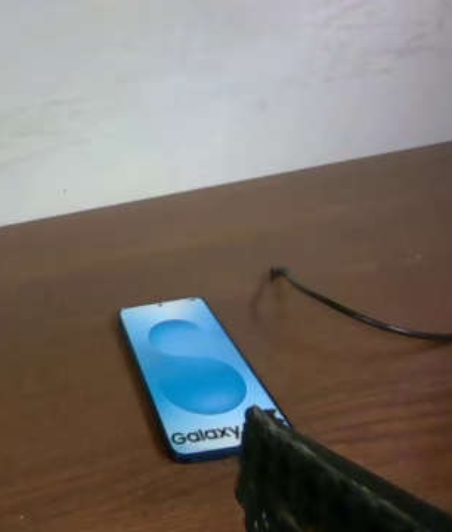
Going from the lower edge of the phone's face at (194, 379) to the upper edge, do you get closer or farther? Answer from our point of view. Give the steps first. Normal (right, down, forward): [0.05, -0.86, -0.50]
Result: farther
